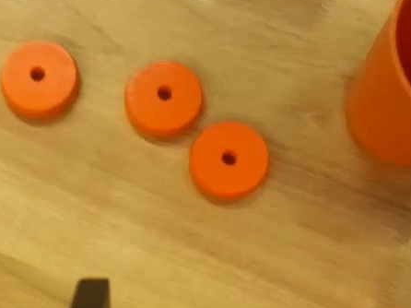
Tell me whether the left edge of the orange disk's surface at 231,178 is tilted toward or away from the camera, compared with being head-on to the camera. toward
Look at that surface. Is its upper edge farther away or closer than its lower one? farther away
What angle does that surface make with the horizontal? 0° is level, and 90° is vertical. 1°
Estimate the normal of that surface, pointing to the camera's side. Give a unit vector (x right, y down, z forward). [0.11, -0.26, -0.96]
